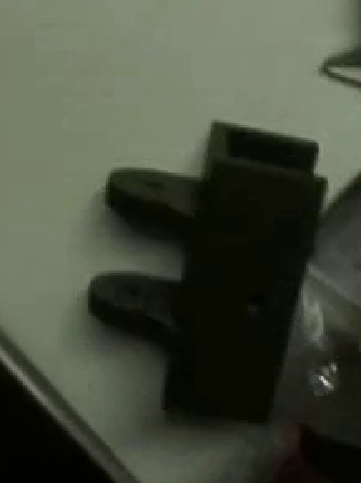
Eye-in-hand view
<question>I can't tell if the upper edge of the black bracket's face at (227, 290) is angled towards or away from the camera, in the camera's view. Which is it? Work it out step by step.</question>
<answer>Normal (right, down, forward): x=-0.29, y=0.29, z=-0.91
Result: Towards the camera</answer>
